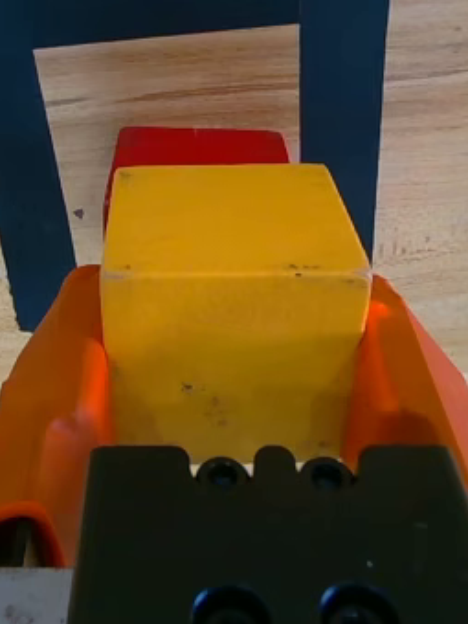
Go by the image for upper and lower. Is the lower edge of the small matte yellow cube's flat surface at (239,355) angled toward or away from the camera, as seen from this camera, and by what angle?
36 degrees away

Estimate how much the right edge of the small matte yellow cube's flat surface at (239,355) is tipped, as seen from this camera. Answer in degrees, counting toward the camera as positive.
-7

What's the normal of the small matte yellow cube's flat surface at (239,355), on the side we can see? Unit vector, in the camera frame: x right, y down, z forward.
x=0.10, y=0.53, z=-0.84

